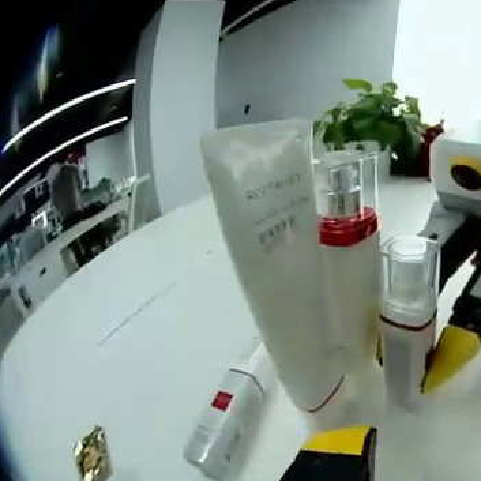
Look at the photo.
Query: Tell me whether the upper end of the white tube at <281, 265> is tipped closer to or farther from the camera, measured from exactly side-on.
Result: Closer
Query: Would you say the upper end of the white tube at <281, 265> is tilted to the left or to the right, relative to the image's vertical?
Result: Left
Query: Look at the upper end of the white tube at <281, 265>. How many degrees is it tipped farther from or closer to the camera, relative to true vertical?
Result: Farther by 4 degrees
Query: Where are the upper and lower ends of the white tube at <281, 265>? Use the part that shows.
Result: <264, 119> and <323, 407>
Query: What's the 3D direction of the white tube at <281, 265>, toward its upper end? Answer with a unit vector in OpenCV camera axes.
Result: x=-0.24, y=-0.93, z=-0.26
